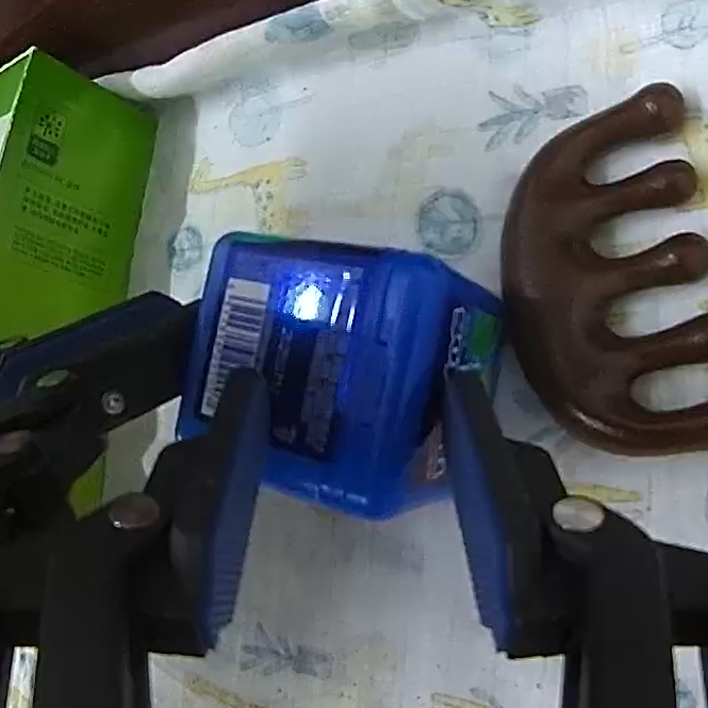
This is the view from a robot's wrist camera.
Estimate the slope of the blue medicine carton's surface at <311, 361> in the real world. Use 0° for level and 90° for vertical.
10 deg
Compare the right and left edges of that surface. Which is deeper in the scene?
left
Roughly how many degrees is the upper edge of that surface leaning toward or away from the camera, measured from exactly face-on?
0 deg
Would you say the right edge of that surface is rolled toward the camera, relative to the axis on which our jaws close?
yep
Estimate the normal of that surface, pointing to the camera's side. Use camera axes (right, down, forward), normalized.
(-0.49, -0.01, -0.87)
